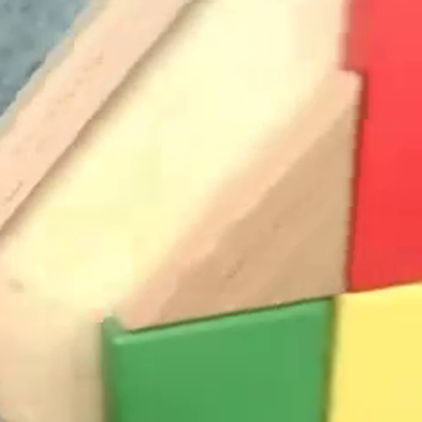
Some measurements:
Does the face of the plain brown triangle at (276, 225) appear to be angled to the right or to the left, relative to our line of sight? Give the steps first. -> Normal (right, down, forward): x=0.36, y=0.29, z=-0.89
Result: right
